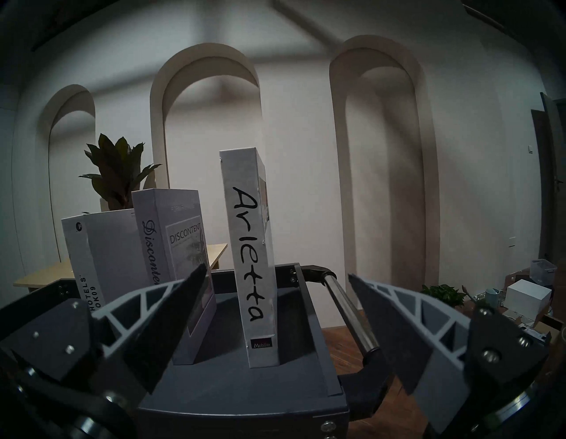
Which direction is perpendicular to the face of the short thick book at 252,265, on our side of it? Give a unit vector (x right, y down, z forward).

x=0.10, y=0.11, z=-0.99

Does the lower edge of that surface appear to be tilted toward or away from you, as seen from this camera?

Away from me

